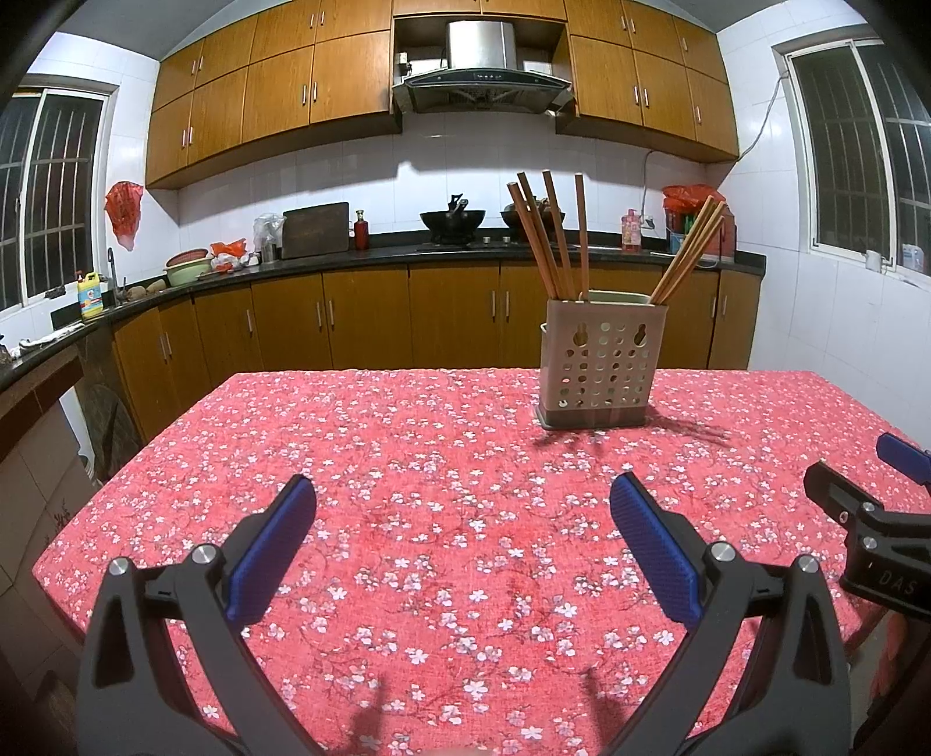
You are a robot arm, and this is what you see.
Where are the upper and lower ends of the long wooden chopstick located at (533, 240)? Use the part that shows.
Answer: (511, 182) and (554, 299)
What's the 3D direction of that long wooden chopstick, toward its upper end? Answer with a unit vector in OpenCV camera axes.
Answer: x=-0.39, y=-0.72, z=-0.57
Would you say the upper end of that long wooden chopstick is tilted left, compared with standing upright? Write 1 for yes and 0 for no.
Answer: 1
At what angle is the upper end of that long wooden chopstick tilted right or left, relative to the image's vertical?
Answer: 20 degrees left
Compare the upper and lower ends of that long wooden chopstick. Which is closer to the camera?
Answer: Upper
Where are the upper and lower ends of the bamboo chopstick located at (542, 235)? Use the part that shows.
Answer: (520, 172) and (561, 299)
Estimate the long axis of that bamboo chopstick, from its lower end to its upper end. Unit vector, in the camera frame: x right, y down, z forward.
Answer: x=-0.36, y=-0.77, z=-0.53
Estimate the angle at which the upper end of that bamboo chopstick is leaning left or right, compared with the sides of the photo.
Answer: 18 degrees left
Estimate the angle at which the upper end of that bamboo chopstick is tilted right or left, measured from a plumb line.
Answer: 18 degrees left
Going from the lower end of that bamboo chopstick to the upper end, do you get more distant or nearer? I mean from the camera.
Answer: Nearer
